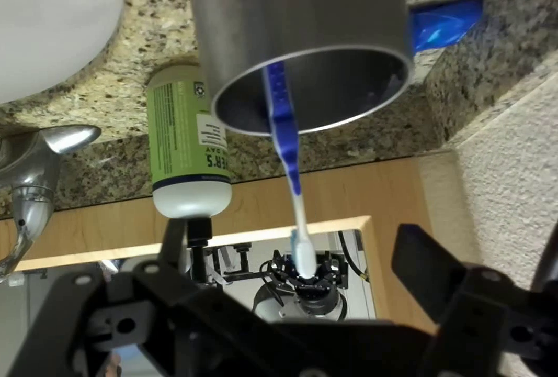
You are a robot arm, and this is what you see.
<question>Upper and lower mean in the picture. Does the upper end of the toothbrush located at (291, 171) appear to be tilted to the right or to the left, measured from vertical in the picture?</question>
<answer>Left.</answer>
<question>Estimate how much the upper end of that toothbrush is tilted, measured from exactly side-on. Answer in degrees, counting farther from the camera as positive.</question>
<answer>-16</answer>
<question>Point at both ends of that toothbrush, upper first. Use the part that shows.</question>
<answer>(272, 63) and (310, 279)</answer>
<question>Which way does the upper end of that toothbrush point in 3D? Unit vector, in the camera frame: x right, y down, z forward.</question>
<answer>[-0.17, -0.94, -0.29]</answer>
